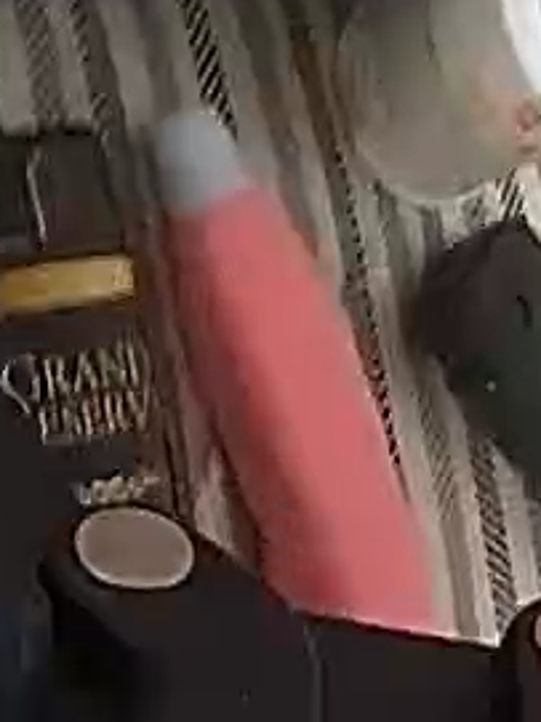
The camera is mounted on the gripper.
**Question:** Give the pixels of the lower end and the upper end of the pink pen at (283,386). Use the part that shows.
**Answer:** (375,663) and (175,113)

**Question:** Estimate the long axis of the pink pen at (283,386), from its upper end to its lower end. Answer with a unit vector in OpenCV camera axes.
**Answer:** (0.39, 0.92, 0.02)

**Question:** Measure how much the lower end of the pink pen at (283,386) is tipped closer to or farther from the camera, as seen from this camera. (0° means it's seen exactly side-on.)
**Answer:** Farther by 2°.

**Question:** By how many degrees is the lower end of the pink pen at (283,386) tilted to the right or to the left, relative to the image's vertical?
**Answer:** Right by 20°.

